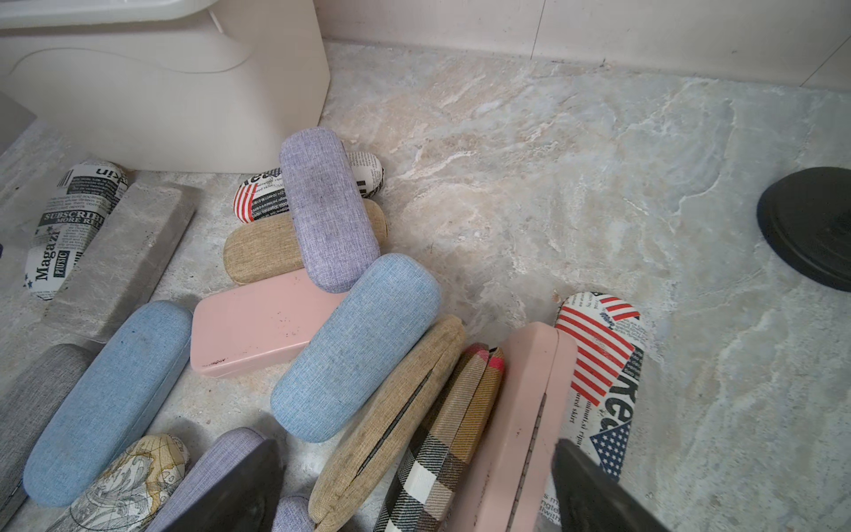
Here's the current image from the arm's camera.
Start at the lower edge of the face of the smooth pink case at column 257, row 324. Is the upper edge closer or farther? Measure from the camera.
farther
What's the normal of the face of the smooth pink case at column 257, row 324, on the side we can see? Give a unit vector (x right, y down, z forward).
x=-0.06, y=-0.41, z=-0.91
